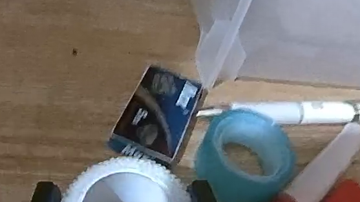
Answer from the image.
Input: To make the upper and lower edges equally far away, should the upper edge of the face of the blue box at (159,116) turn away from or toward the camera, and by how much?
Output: Turn it toward the camera by 39 deg.
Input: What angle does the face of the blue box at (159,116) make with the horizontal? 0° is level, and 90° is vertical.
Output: 1 deg.
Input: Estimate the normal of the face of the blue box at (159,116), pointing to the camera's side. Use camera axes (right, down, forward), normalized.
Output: x=0.26, y=-0.65, z=-0.72
